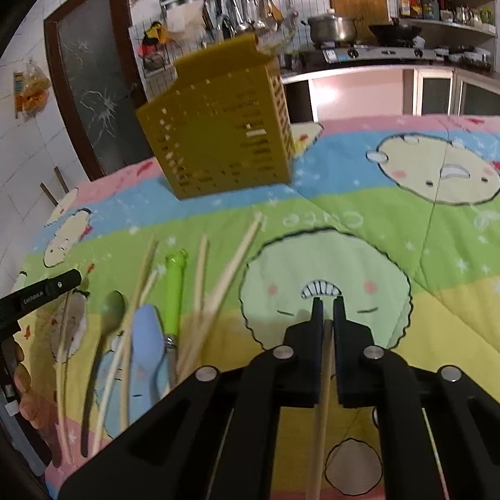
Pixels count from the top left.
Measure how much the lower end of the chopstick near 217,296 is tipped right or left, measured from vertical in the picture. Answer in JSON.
{"direction": "left", "degrees": 26}
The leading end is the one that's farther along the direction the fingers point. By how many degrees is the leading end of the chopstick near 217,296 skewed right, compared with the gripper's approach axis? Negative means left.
16
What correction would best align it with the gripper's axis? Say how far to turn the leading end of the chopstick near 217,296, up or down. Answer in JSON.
{"turn": "down", "degrees": 35}
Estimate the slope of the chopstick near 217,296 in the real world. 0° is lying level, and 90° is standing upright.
0 deg
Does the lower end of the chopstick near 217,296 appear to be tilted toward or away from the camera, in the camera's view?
toward
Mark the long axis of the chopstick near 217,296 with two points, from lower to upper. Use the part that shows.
180,382 and 262,213
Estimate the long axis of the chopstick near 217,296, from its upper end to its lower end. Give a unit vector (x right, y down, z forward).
[-0.40, 0.77, -0.50]
